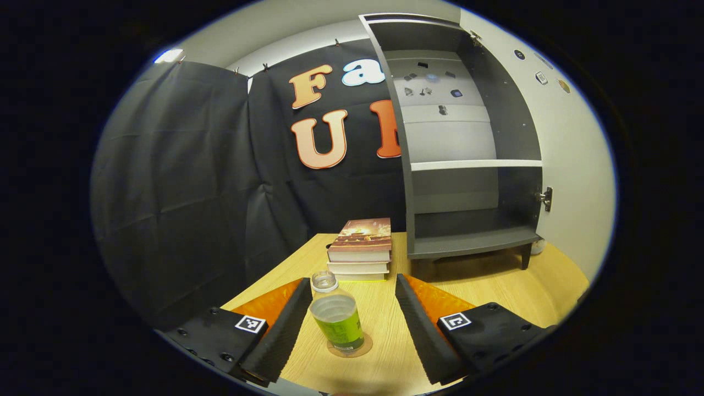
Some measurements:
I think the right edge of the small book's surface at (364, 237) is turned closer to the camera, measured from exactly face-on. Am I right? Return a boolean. True
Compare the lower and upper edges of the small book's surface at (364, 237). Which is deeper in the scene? Upper
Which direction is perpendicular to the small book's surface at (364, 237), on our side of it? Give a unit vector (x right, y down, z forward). (-0.21, -0.95, -0.22)
